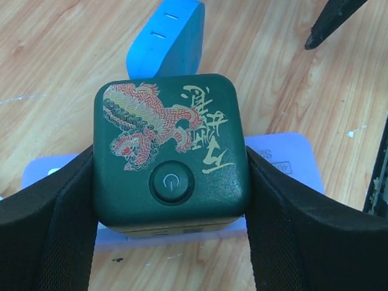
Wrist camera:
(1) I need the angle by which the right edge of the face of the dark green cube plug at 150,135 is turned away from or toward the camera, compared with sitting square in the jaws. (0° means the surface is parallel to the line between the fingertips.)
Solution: 1° toward
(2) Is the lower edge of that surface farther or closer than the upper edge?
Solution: closer
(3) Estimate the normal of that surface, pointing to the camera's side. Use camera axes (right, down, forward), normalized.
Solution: (0.04, -0.19, -0.98)
